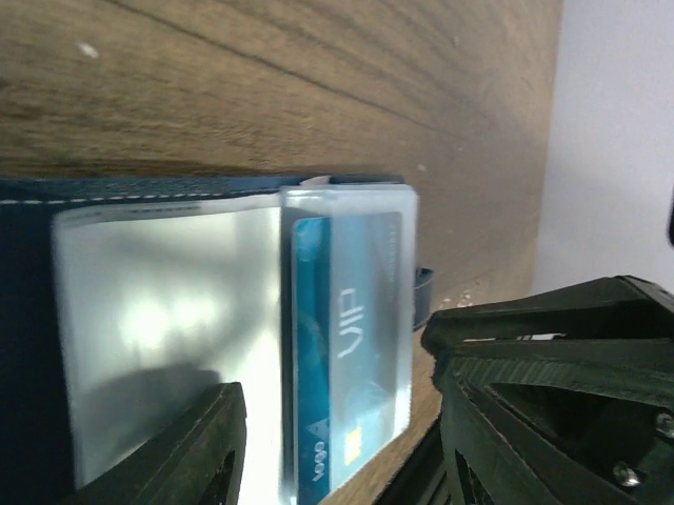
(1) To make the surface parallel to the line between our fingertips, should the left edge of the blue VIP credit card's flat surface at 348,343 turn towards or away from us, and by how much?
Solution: turn it 54° away from us
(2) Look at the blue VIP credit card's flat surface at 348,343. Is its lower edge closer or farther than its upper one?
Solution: farther
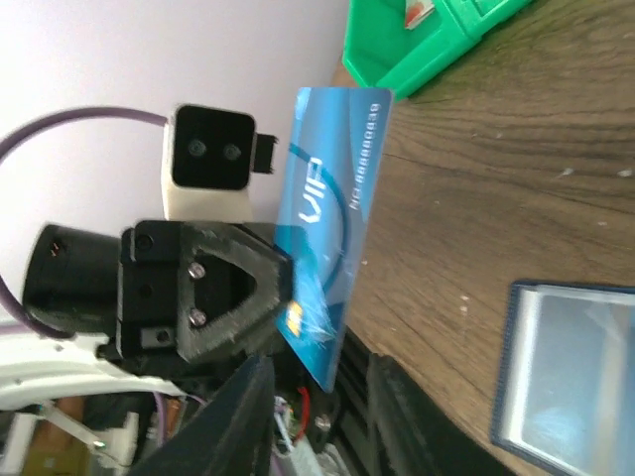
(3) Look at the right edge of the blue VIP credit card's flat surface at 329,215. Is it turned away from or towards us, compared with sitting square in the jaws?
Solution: towards
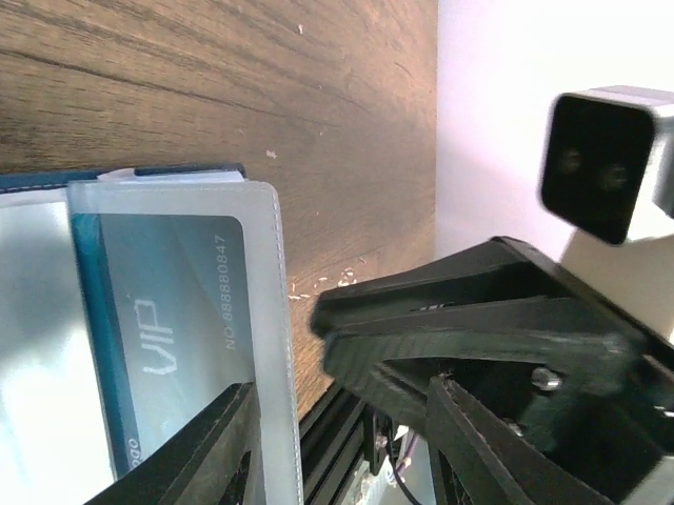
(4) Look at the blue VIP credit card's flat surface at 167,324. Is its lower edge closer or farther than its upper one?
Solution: farther
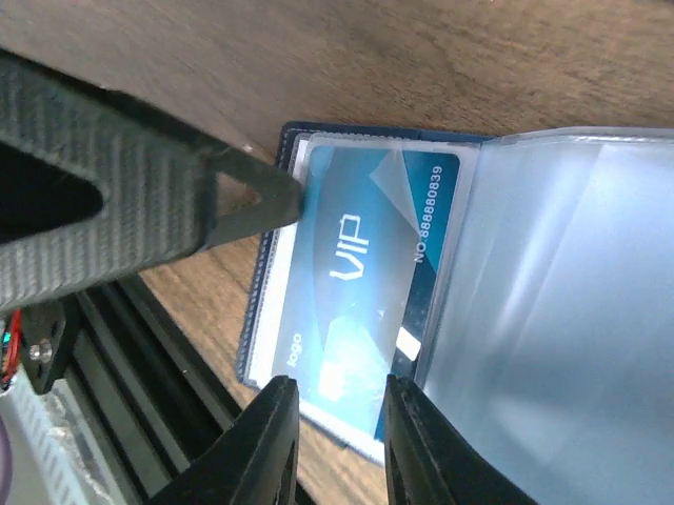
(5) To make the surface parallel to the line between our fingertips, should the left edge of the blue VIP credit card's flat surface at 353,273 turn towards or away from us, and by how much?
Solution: turn it 35° towards us
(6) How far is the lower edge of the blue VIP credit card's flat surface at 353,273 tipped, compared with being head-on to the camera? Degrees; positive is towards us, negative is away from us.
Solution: -2
